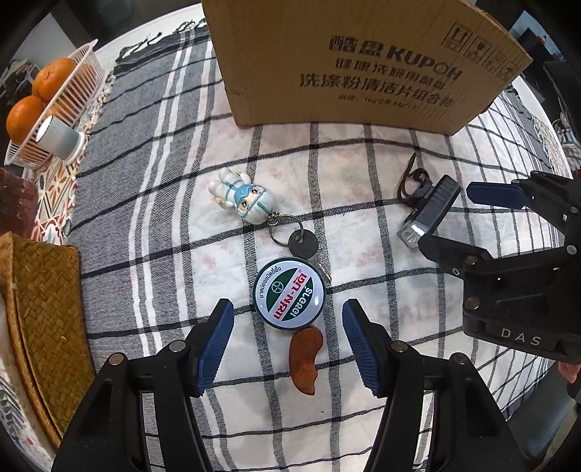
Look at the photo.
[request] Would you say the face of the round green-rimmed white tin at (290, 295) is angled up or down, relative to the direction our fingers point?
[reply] Up.
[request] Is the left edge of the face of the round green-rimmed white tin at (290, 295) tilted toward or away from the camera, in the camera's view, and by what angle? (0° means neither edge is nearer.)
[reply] Toward by 1 degree.
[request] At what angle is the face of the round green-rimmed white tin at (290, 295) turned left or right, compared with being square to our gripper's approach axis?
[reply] Left by 1 degree.
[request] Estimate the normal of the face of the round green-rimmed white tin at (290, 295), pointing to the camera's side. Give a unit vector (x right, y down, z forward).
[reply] [0.01, -0.16, -0.99]
